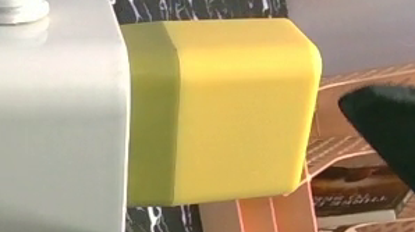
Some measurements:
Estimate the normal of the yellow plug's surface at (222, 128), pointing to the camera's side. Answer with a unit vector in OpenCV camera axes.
x=0.27, y=0.38, z=-0.88
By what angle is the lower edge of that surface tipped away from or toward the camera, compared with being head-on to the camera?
Away by 25°
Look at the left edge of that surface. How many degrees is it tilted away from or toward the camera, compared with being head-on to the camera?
Toward by 18°
